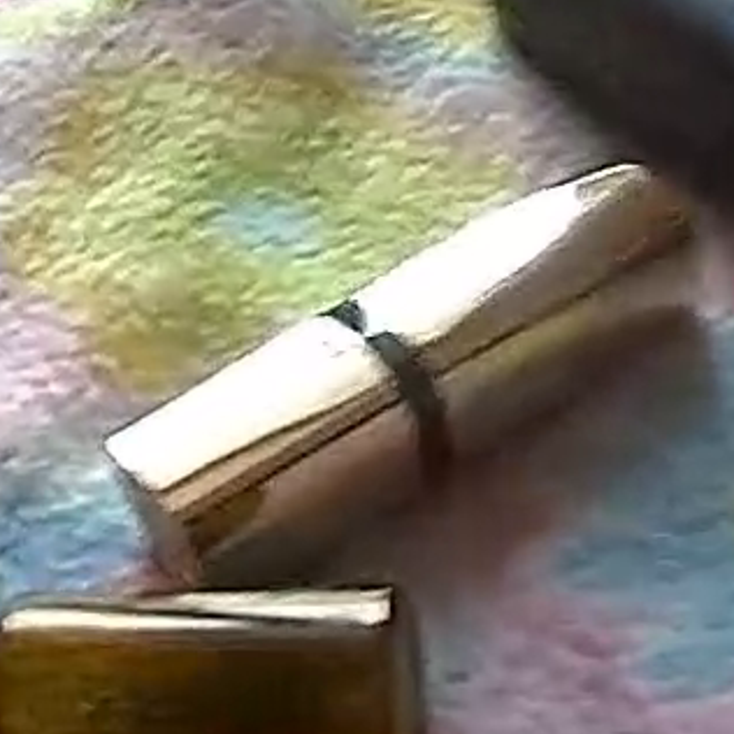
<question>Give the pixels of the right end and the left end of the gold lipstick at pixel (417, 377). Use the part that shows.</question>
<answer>(685, 205) and (147, 546)</answer>
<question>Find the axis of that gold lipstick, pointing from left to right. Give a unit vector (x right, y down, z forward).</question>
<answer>(0.80, -0.49, 0.35)</answer>
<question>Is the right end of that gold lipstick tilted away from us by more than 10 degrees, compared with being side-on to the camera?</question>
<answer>yes</answer>
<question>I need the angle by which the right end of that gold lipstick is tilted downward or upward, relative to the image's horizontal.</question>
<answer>up by 32 degrees</answer>
